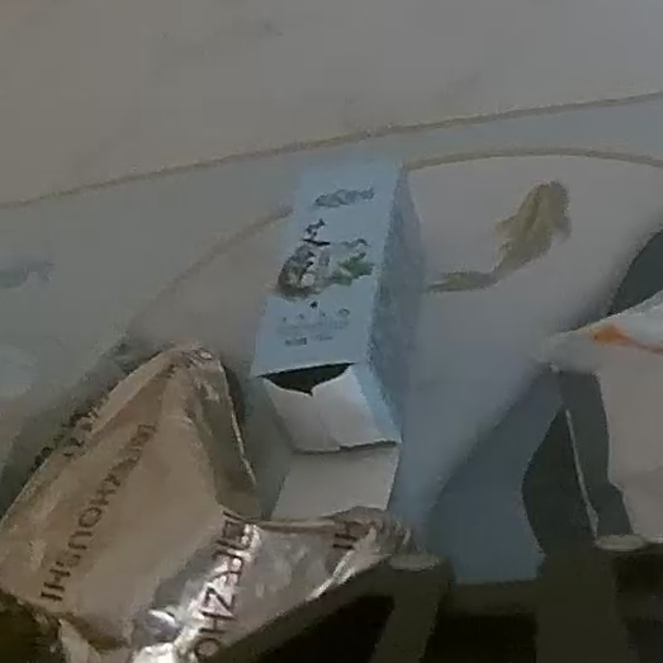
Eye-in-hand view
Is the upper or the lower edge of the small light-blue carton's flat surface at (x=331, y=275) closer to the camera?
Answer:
lower
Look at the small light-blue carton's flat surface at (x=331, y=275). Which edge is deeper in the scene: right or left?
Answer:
left
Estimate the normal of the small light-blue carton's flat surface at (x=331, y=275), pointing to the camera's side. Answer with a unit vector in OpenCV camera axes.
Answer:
[-0.34, -0.66, -0.67]
